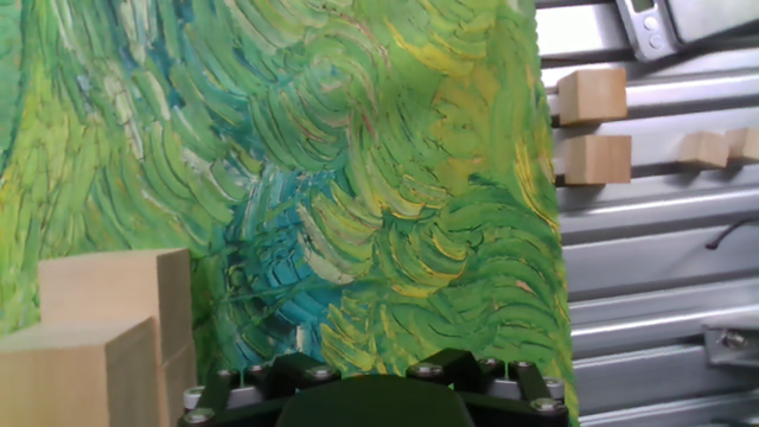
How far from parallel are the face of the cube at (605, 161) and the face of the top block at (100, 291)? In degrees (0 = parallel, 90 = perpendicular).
4°
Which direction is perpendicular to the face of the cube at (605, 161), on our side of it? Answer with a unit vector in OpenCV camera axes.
[0.05, 0.00, -1.00]
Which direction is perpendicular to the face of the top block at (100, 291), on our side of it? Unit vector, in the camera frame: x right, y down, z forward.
[0.08, -0.07, -0.99]
